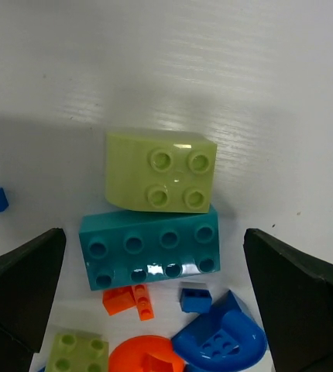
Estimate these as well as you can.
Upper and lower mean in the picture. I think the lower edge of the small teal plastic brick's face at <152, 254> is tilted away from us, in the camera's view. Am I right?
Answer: Yes
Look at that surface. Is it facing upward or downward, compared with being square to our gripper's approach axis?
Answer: Upward
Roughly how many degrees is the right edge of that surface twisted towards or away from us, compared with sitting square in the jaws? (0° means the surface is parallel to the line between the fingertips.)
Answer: Away from us by 5 degrees
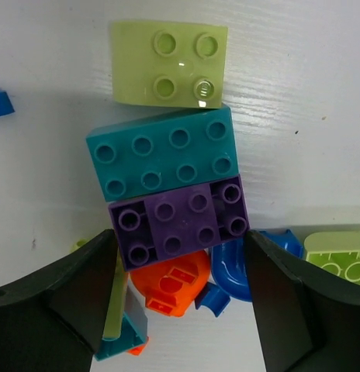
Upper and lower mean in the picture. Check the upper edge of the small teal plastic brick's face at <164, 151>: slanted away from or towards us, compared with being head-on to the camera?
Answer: Towards us
